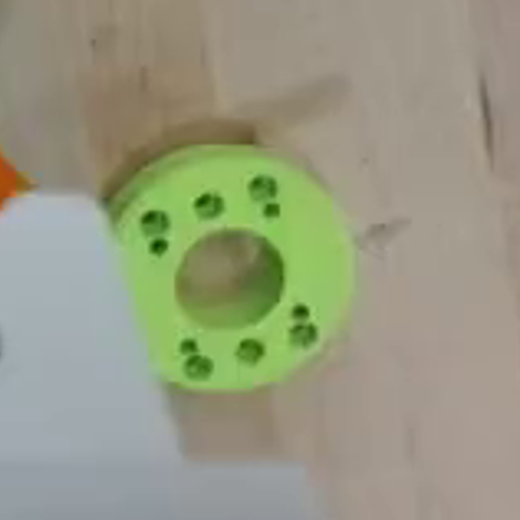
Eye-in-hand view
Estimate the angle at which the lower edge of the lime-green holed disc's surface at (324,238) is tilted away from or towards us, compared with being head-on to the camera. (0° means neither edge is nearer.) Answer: Away from us by 24 deg
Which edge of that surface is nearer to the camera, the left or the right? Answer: The left edge
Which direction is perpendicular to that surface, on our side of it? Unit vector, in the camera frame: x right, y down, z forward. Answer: (0.35, 0.39, -0.85)
